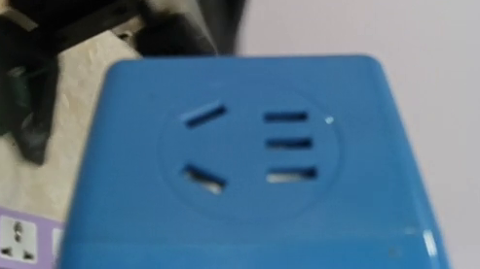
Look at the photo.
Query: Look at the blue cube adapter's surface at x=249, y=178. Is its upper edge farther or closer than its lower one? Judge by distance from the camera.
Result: Farther
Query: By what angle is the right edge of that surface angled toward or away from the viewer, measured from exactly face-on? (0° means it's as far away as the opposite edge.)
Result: Away by 1 deg
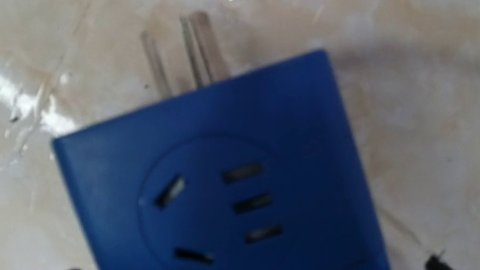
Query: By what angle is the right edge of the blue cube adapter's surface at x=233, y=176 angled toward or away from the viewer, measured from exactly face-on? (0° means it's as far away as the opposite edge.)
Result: Toward by 1 deg
